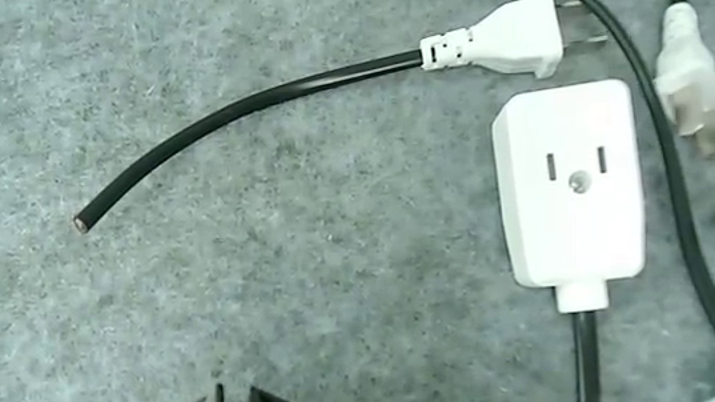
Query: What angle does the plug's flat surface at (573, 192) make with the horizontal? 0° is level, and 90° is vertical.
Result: 17°
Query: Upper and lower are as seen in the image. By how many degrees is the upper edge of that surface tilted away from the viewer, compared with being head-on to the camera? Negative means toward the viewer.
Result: 9
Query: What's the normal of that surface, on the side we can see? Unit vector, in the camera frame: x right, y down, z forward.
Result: (-0.06, -0.15, -0.99)
